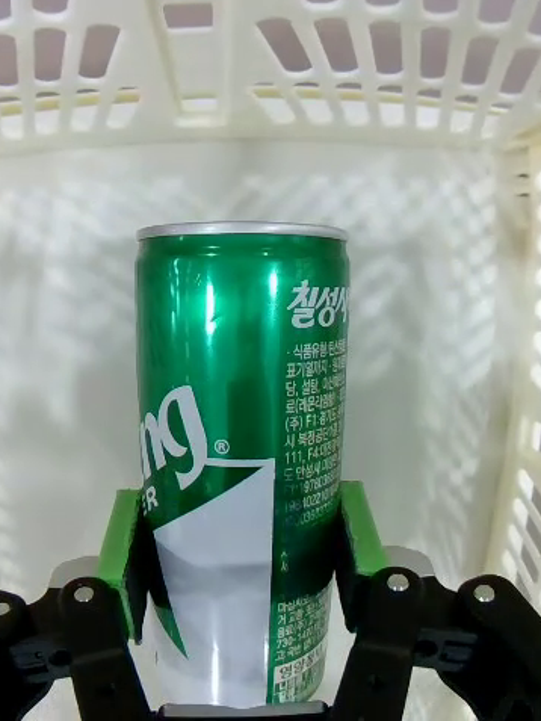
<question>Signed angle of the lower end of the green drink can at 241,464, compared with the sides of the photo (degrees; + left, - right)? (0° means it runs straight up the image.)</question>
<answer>-1</answer>
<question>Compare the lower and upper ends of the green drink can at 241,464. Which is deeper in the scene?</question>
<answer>lower</answer>
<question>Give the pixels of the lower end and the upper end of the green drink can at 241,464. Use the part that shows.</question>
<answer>247,706 and 235,222</answer>
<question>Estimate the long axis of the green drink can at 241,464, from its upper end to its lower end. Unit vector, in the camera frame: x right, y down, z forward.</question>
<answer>[0.02, 0.99, 0.14]</answer>
